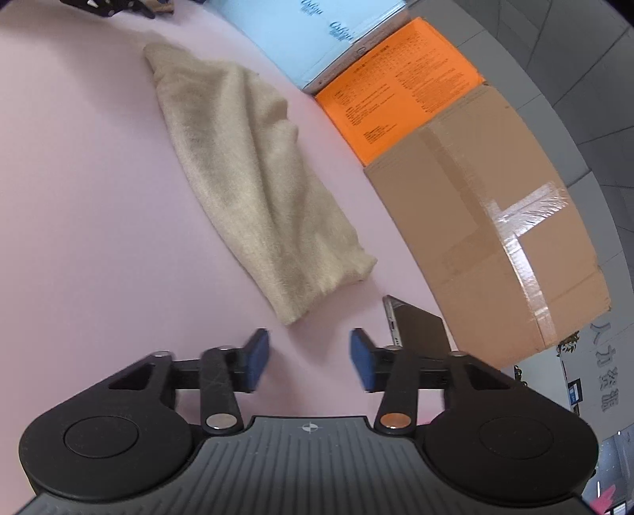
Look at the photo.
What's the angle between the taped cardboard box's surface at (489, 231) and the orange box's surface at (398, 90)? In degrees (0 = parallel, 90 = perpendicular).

4 deg

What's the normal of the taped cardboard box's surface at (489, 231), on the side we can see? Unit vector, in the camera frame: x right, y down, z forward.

[-0.55, 0.11, -0.83]

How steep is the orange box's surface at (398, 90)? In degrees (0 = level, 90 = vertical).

89 deg

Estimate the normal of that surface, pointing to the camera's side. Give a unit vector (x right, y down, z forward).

[-0.50, 0.15, -0.85]

